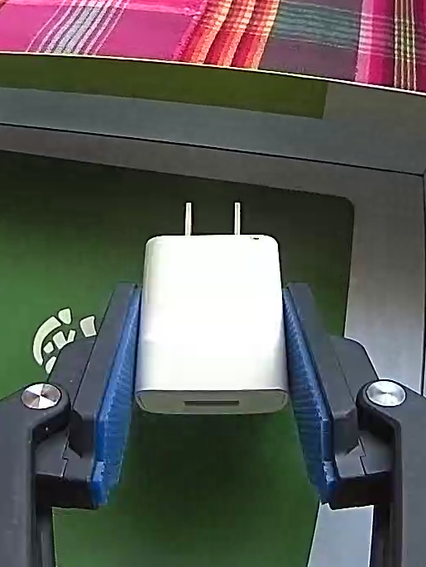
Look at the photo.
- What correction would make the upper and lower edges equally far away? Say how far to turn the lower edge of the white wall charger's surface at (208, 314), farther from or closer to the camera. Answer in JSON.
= {"turn": "farther", "degrees": 23}
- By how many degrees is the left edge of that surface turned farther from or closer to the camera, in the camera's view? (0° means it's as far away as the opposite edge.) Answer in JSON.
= {"direction": "farther", "degrees": 3}
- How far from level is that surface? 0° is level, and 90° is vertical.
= 3 deg.
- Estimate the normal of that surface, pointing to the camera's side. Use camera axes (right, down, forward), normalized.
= [-0.04, -0.44, -0.90]
